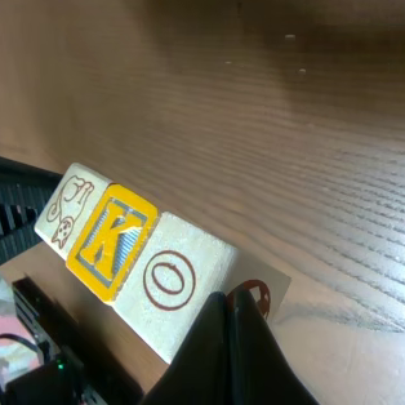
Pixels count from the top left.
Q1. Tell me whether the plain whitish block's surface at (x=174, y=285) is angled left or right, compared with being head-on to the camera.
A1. Left

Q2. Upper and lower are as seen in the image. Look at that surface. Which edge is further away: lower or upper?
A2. The upper edge

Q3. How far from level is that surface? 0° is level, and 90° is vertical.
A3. 36°

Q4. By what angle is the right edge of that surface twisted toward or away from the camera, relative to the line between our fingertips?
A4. 31° toward the camera

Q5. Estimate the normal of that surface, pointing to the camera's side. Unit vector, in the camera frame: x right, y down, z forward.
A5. x=-0.55, y=-0.32, z=-0.77

